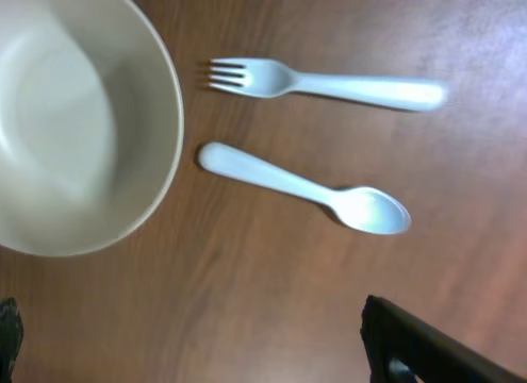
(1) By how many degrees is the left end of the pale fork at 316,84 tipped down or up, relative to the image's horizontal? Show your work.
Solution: Ends: left 209,72; right 445,98
Result: 6° up
